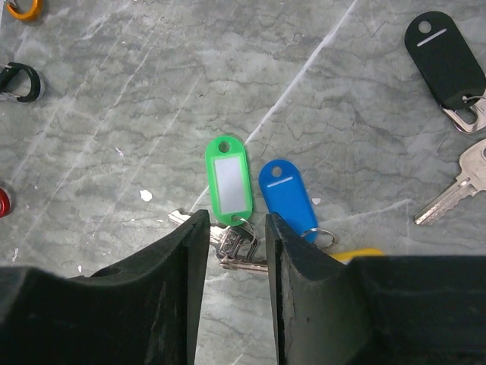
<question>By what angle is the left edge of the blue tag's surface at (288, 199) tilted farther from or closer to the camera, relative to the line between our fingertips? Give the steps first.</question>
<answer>Normal (right, down, forward): [-0.23, 0.06, -0.97]
Line between the fingertips: [1.00, 0.01, -0.02]
Result: 12 degrees farther</answer>
